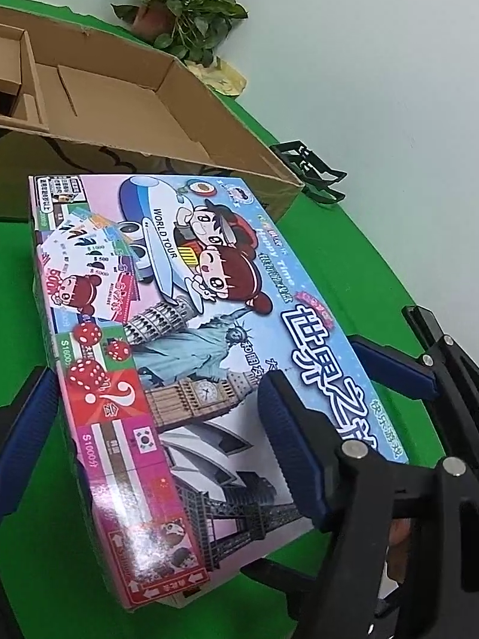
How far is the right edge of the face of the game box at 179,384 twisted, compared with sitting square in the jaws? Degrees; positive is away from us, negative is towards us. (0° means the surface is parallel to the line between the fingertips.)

13

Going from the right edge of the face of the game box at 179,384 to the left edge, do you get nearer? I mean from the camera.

yes

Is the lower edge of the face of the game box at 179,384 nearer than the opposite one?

yes

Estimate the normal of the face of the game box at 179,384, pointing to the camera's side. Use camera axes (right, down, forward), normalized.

(0.41, -0.53, -0.74)

